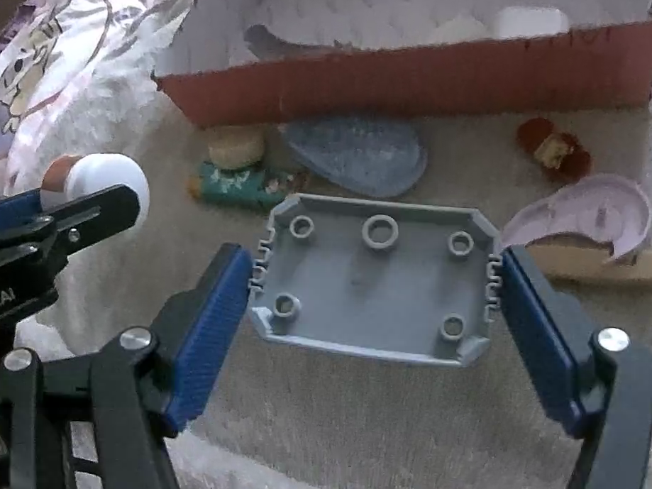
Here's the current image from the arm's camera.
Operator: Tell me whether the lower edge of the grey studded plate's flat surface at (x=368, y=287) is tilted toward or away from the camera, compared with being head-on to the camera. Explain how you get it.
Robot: Normal (right, down, forward): x=-0.19, y=-0.30, z=-0.94
Result: toward
